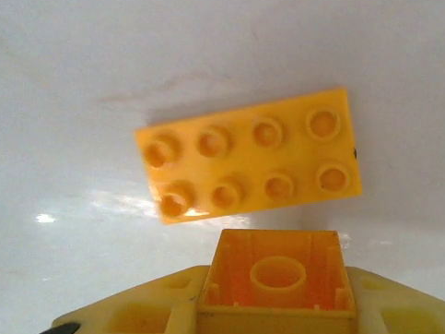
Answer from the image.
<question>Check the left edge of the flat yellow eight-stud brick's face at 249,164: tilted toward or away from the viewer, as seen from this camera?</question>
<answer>away from the viewer</answer>
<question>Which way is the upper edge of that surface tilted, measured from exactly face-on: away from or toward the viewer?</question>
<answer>toward the viewer</answer>
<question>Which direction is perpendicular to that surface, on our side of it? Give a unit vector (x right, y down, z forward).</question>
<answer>[-0.25, 0.27, -0.93]</answer>
